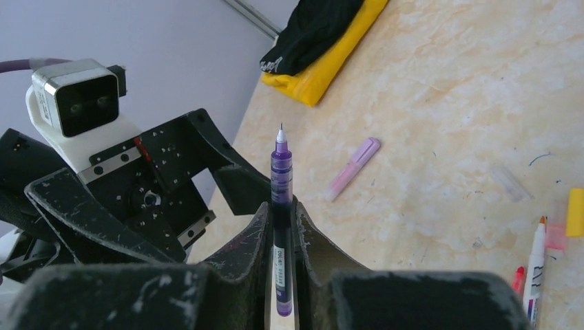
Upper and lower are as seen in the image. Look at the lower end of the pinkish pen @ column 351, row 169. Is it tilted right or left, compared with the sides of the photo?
left
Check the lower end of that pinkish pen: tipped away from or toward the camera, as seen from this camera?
away
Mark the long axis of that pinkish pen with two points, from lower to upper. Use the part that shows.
column 327, row 199 and column 376, row 139
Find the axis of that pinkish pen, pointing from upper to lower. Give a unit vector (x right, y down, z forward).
(-0.57, 0.76, 0.31)
